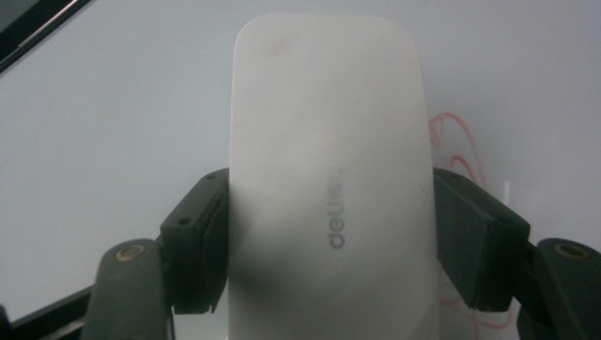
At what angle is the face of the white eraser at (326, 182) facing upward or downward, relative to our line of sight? up by 5 degrees
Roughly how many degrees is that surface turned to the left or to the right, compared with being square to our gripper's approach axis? right by 2 degrees
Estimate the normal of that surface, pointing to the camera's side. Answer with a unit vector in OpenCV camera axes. (0.03, -0.13, -0.99)
